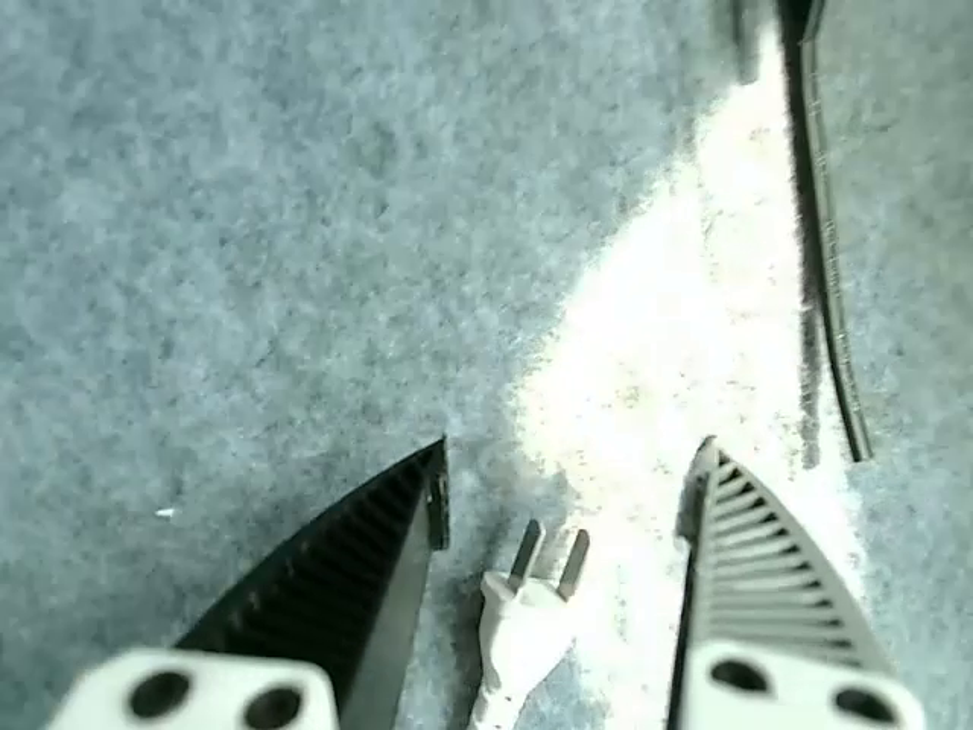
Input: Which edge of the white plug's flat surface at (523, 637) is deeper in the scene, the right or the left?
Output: Right
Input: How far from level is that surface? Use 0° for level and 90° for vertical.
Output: 12°
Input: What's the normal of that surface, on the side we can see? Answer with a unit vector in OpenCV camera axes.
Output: [0.41, 0.02, -0.91]
